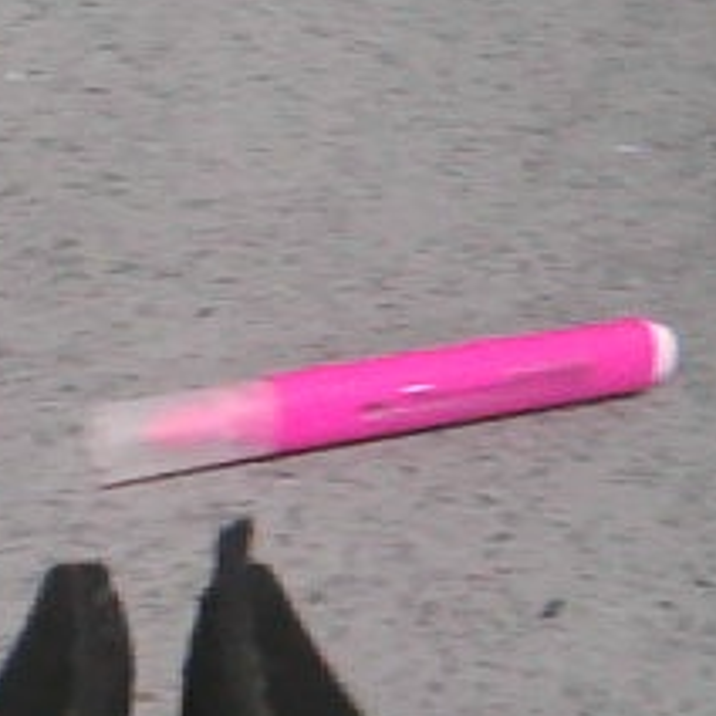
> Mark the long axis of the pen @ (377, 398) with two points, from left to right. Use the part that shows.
(89, 450) and (677, 344)
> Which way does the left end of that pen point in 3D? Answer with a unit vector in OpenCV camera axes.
(-0.88, 0.15, -0.45)
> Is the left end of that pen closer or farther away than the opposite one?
closer
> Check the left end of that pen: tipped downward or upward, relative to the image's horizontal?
downward
